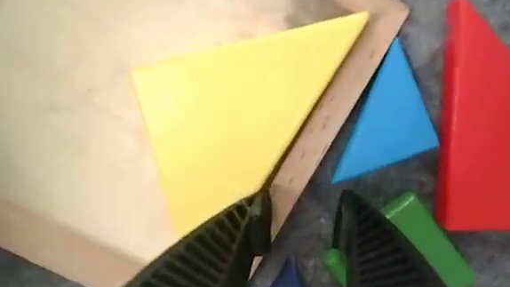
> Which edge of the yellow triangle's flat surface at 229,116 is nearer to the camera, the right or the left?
Right.
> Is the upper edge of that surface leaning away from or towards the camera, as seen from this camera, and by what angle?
5 degrees towards.
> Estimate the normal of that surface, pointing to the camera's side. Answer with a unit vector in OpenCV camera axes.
x=-0.12, y=0.15, z=-0.98
